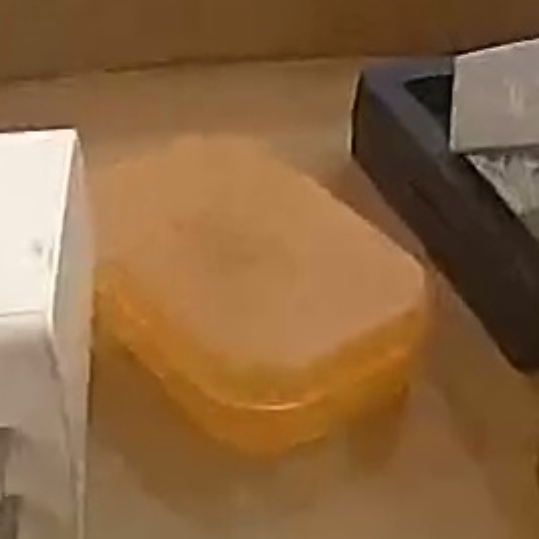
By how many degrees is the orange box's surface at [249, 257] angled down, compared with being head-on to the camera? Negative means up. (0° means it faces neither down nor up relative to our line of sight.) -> -48
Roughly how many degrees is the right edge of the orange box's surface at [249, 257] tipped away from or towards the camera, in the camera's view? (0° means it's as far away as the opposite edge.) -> Away by 4°.
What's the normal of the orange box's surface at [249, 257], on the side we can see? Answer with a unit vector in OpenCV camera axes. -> x=0.06, y=-0.74, z=-0.67
